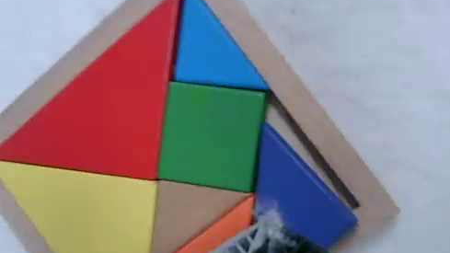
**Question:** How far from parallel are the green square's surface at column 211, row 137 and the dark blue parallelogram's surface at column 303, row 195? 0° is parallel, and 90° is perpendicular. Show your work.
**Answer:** Normal (right, down, forward): (-0.31, -0.03, -0.95)
Other normal: (-0.32, -0.06, -0.95)
Result: 2°

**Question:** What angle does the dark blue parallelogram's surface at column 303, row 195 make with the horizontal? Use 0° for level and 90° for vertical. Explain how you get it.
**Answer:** Normal (right, down, forward): (-0.32, -0.06, -0.95)
Up: (-0.31, -0.05, -0.95)
Result: 1°

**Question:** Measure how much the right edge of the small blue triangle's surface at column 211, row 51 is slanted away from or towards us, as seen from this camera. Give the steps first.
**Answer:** Normal (right, down, forward): (-0.31, -0.07, -0.95)
Result: towards by 20°

